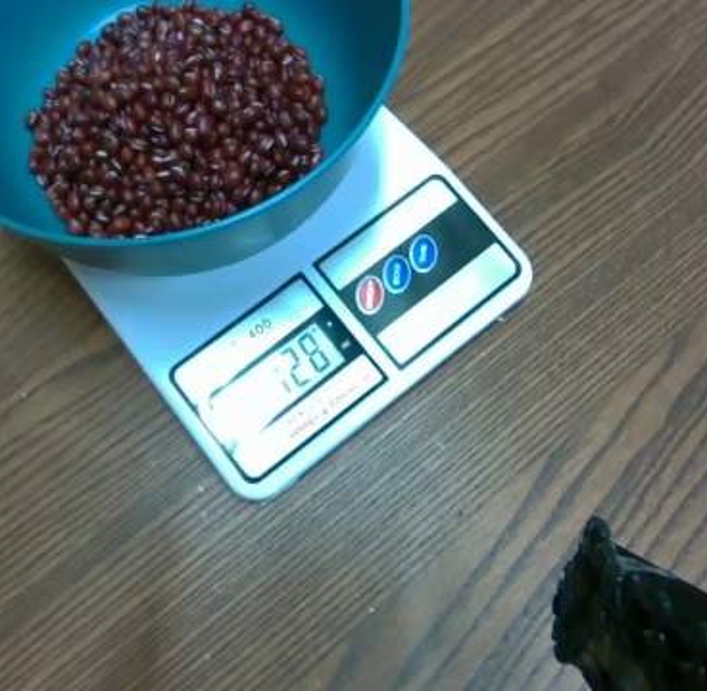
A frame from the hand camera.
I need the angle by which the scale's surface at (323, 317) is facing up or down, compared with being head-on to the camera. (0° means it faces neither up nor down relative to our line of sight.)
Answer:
16 deg up
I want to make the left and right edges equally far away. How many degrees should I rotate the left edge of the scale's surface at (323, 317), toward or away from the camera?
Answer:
turn it 3 deg away from the camera
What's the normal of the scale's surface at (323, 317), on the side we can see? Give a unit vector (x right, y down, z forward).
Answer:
(0.10, -0.23, -0.97)
